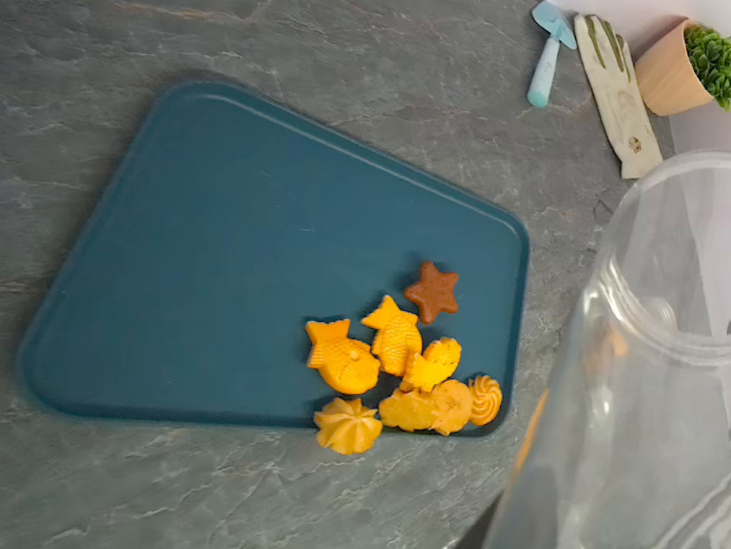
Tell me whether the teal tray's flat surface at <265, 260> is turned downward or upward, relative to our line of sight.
upward
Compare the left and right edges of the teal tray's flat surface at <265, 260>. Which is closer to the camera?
the left edge
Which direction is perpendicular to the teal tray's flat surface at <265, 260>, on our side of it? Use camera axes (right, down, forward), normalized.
[0.41, -0.20, -0.89]
